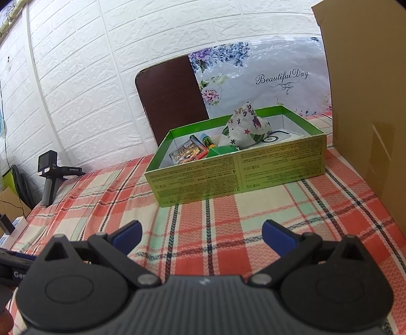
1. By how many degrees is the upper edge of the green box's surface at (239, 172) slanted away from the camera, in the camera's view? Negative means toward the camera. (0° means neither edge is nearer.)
-31
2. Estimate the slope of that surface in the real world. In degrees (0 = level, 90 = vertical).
90°.
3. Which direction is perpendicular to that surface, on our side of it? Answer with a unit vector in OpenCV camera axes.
[-0.04, 0.49, -0.87]
